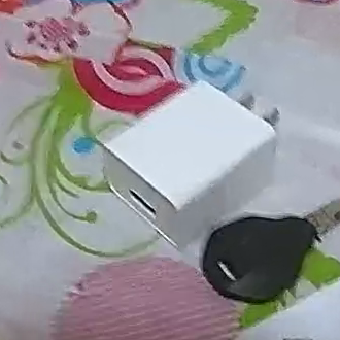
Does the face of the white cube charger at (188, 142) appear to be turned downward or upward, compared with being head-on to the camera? up
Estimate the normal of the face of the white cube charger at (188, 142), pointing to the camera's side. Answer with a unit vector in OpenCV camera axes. x=-0.05, y=-0.63, z=-0.77
